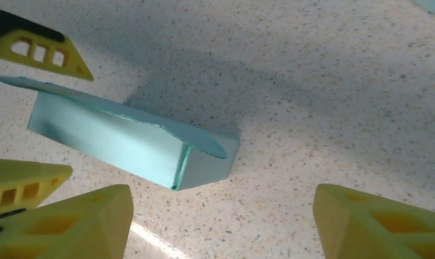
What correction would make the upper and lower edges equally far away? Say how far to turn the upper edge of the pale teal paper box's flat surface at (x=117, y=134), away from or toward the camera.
turn it away from the camera by 1°
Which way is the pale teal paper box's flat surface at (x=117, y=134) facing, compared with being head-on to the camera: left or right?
left
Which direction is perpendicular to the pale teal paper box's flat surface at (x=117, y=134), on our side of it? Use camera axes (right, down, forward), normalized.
x=-0.36, y=0.02, z=-0.93
